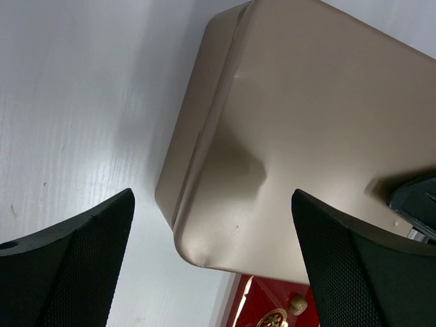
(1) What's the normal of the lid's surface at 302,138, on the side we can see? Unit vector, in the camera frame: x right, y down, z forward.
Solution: (0.22, 0.26, -0.94)
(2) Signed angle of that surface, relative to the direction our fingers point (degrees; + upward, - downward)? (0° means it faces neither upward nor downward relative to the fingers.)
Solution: 35
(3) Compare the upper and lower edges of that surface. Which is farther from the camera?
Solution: the lower edge
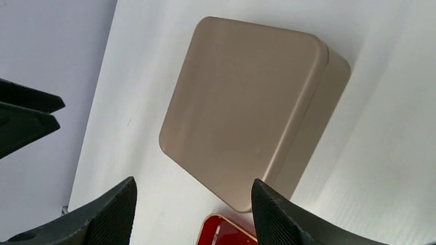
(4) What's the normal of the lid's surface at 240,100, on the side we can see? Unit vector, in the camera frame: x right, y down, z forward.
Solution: (-0.68, -0.15, -0.72)
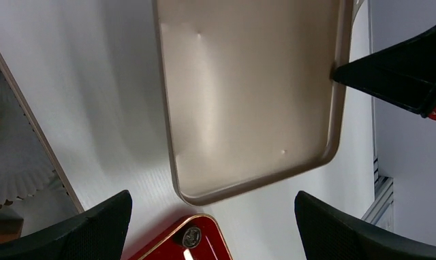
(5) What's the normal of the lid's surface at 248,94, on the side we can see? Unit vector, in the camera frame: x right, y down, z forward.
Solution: (0.53, 0.14, -0.83)
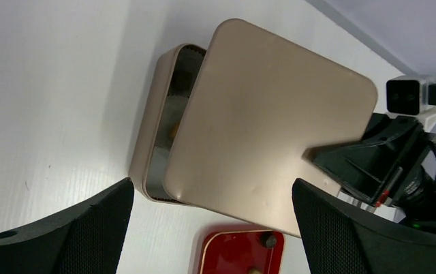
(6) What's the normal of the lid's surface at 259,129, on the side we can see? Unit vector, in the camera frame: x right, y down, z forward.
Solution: (0.16, 0.01, -0.99)
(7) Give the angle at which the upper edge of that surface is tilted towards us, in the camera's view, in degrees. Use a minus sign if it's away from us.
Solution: -1
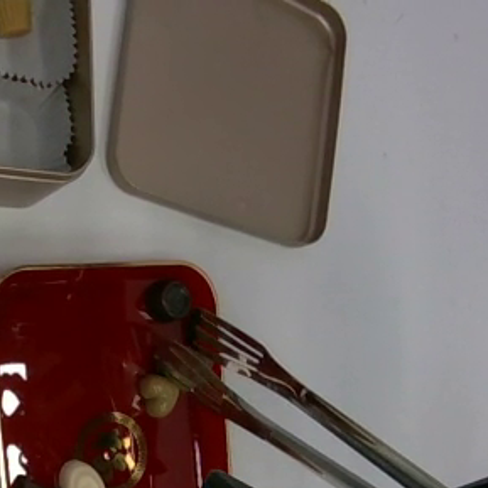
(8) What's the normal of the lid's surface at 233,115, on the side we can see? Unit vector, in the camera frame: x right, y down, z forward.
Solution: (0.67, -0.18, -0.71)
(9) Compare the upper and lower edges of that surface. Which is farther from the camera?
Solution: the upper edge
